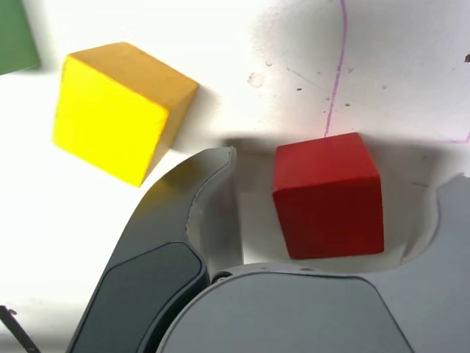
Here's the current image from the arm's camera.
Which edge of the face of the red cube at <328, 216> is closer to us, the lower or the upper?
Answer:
upper
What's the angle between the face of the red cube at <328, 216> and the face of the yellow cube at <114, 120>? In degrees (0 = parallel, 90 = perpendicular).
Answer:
4°
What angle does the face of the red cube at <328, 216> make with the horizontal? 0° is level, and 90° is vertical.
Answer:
5°
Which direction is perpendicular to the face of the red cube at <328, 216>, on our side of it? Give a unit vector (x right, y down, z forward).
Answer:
x=-0.13, y=0.44, z=-0.89
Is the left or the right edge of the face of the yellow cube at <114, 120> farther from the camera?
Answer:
left
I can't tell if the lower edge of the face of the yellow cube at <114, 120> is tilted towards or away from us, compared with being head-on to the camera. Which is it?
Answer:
away
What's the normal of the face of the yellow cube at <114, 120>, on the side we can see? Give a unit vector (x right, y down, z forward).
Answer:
x=-0.14, y=0.49, z=-0.86
